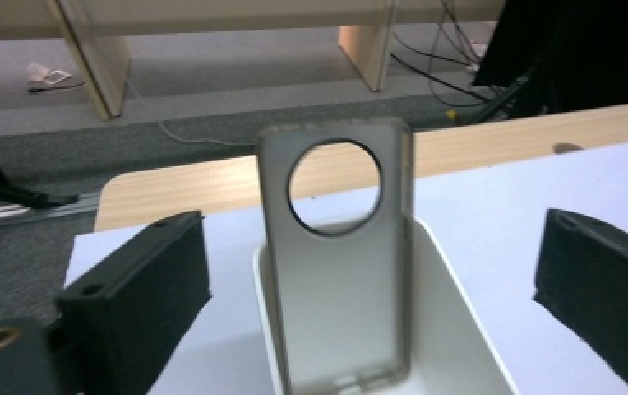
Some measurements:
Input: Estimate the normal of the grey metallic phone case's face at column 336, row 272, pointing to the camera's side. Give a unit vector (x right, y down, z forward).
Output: x=0.21, y=0.26, z=-0.94
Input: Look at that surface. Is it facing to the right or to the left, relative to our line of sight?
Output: right
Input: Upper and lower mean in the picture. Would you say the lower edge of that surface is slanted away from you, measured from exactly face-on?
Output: yes
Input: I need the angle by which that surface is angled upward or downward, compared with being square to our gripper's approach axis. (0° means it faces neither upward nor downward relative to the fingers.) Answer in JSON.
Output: {"direction": "up", "degrees": 1}
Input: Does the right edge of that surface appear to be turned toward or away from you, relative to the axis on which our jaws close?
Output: away
